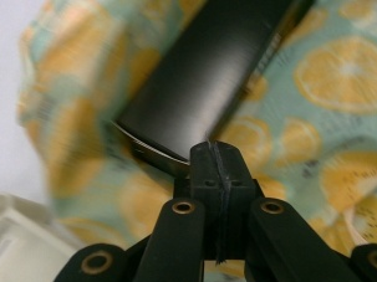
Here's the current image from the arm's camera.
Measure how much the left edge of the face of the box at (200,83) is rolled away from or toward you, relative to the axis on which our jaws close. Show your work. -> Normal (right, down, forward): x=-0.06, y=-0.37, z=-0.93
Line between the fingertips: x=1.00, y=0.00, z=0.02
Result: away by 4 deg
